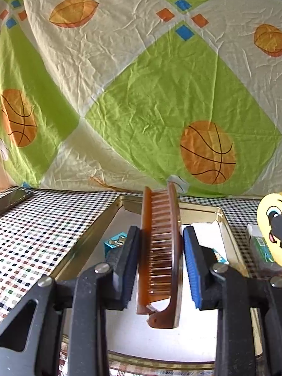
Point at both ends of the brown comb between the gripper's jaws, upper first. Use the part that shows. 162,182 and 157,328
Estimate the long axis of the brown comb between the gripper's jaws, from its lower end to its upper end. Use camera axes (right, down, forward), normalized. [0.09, -0.83, 0.56]
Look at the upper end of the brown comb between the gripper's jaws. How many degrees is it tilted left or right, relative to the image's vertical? 2 deg right
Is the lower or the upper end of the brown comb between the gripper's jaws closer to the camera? lower
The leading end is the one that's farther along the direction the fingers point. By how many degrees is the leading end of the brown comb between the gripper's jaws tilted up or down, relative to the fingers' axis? 39 deg up
